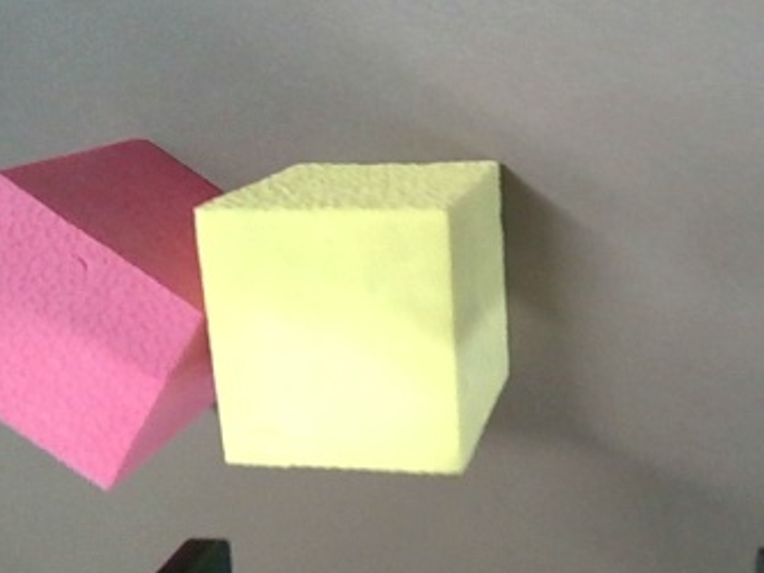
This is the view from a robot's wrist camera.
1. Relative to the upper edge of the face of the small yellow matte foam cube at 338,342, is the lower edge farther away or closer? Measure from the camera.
Farther away
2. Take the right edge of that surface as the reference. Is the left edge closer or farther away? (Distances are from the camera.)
Farther away
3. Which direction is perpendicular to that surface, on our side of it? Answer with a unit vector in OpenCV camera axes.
(-0.29, 0.28, -0.92)
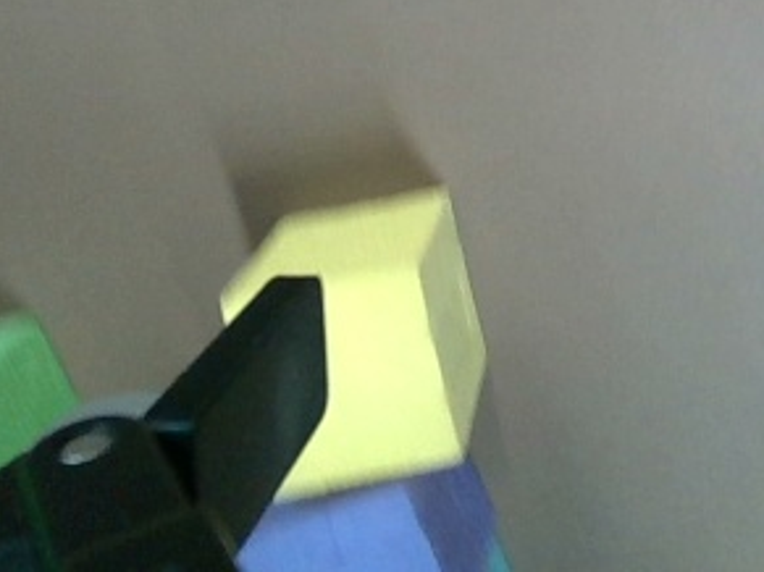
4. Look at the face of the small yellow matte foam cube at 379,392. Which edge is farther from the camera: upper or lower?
The lower edge
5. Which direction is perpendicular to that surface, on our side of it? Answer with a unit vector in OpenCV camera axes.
(-0.17, 0.29, -0.94)
